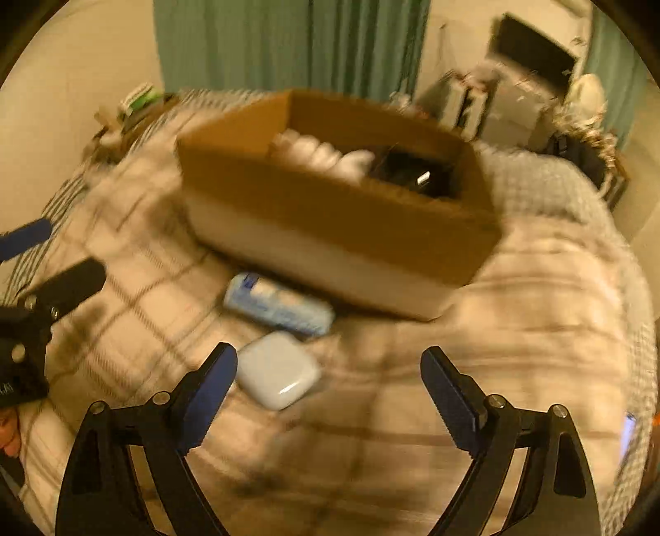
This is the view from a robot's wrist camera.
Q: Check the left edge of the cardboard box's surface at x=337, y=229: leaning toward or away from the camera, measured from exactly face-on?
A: Away
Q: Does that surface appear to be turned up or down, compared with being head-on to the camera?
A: Down
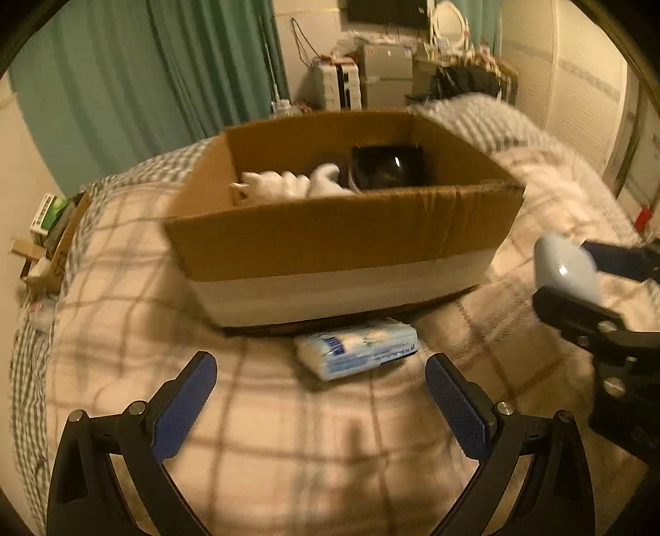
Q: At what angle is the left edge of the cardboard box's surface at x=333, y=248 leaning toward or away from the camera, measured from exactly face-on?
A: Toward by 13°
